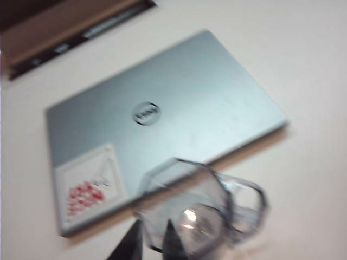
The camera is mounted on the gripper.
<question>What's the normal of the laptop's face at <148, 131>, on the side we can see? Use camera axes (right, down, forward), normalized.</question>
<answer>x=-0.26, y=-0.50, z=-0.82</answer>
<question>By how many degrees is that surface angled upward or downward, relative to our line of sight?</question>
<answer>Up by 32 degrees.</answer>
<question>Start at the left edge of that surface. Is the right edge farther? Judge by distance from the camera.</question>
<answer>No.</answer>
